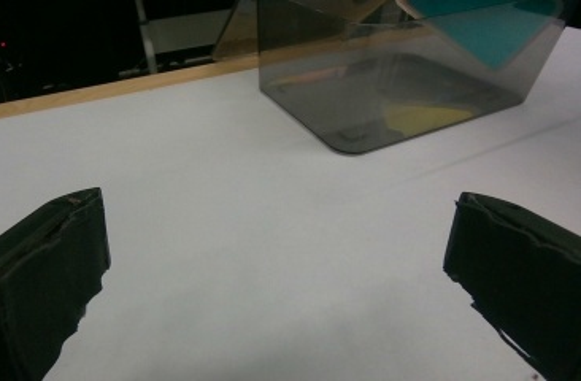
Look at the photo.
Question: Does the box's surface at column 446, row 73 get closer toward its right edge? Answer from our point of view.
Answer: Nope.

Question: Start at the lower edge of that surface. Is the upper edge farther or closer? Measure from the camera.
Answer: Closer.

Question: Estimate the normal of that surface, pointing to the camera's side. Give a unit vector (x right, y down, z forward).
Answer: (0.50, 0.58, -0.64)

